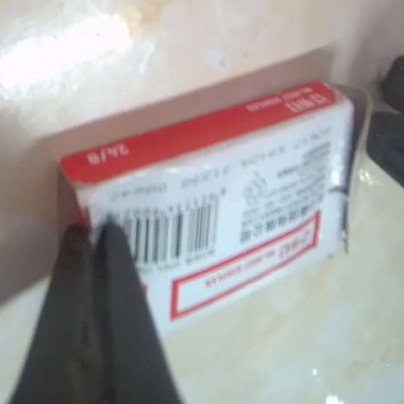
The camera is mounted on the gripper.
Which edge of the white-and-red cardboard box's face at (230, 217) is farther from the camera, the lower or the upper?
Lower
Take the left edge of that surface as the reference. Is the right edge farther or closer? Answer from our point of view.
Farther
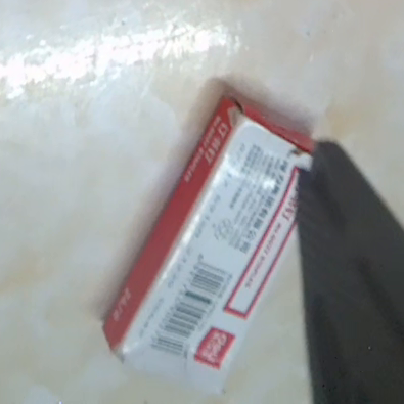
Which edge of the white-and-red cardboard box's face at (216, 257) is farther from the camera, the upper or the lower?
Lower
